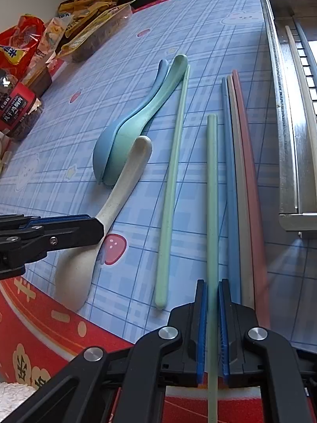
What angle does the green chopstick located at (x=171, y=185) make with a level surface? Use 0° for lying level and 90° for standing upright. 0 degrees
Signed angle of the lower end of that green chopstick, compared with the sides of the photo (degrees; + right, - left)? -7
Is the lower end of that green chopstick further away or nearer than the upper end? nearer
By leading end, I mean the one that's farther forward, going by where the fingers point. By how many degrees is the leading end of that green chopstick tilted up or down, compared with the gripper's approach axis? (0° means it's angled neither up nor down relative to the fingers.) up by 56 degrees
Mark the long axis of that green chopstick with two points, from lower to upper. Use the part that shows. (x=160, y=308) and (x=189, y=64)
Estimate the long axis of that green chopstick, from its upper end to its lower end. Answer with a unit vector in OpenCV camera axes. x=-0.11, y=0.92, z=-0.37
